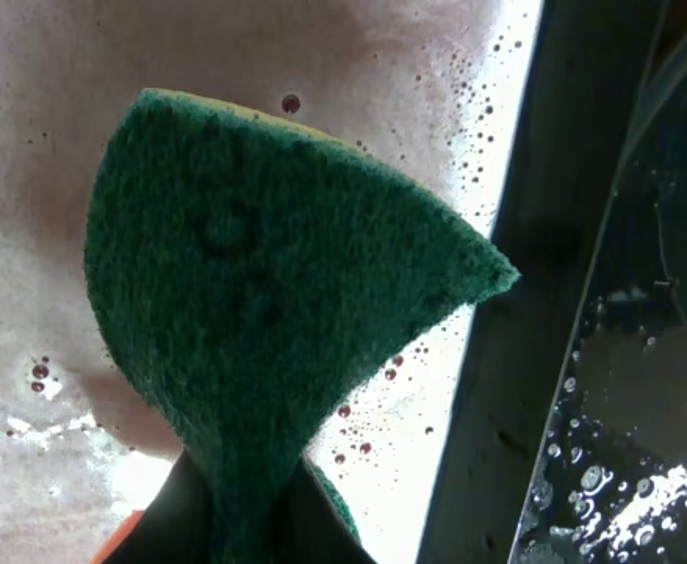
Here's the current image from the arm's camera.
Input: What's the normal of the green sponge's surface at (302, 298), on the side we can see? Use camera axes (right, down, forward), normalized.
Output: (0.30, 0.03, -0.95)
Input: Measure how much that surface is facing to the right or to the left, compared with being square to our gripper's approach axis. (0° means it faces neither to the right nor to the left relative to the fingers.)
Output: To the right by 7 degrees
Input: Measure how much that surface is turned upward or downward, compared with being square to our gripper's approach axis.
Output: Upward by 25 degrees
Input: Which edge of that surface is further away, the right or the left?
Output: The right edge
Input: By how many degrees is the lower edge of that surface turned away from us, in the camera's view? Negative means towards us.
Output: 3
